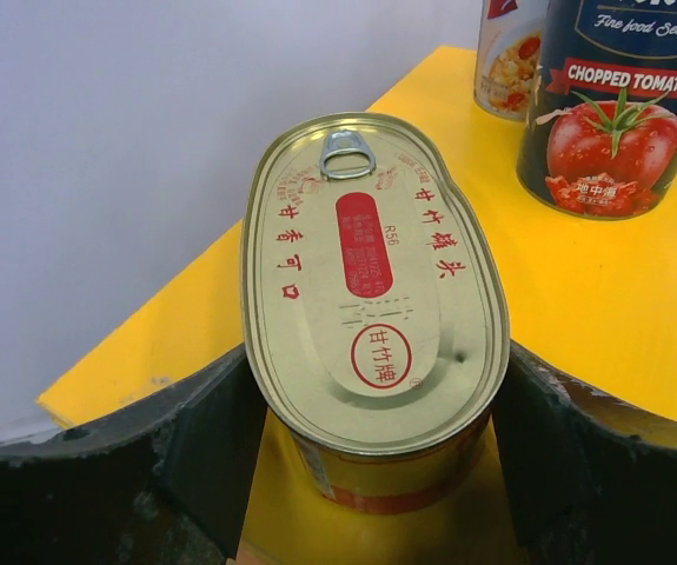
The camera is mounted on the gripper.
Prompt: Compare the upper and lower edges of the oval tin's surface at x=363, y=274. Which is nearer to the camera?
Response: lower

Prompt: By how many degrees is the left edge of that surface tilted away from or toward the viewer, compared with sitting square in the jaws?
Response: away by 2 degrees

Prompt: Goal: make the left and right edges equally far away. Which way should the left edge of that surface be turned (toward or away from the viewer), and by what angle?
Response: turn it toward the viewer by 5 degrees

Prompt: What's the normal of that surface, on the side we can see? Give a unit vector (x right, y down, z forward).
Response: [-0.11, -0.63, -0.77]

